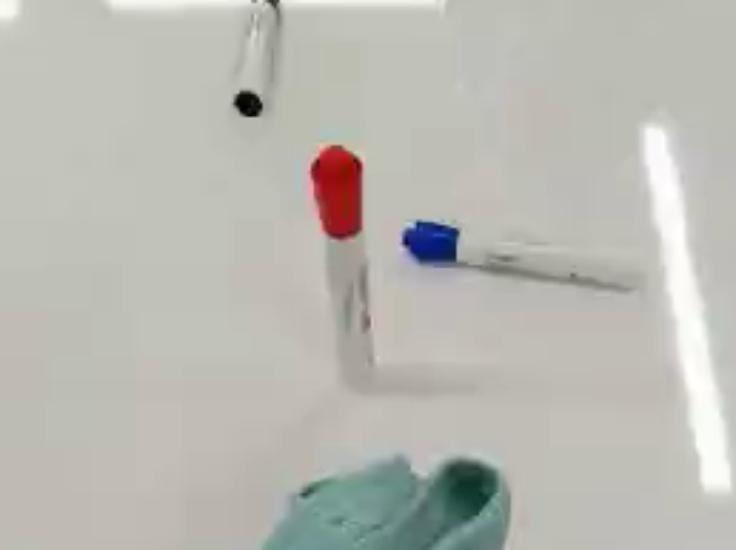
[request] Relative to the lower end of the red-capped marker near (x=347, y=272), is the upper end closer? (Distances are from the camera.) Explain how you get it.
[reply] Ends: upper (x=334, y=146); lower (x=358, y=383)
Axis, lower to upper (right, down, forward): (-0.04, -0.71, -0.70)
Result: yep
